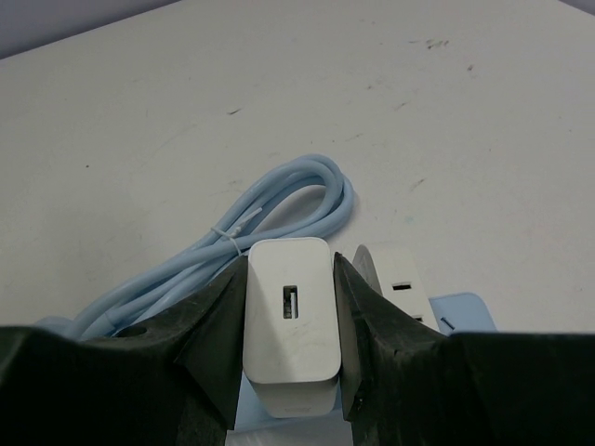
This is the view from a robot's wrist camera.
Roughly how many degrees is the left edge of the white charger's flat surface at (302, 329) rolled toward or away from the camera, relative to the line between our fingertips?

4 degrees toward the camera

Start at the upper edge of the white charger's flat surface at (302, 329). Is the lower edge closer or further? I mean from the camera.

Closer

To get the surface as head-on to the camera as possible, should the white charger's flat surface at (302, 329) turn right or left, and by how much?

Turn it 3 degrees left

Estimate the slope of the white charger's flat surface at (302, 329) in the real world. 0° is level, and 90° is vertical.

7 degrees

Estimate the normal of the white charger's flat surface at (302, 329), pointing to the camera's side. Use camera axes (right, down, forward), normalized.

x=0.05, y=-0.55, z=-0.83

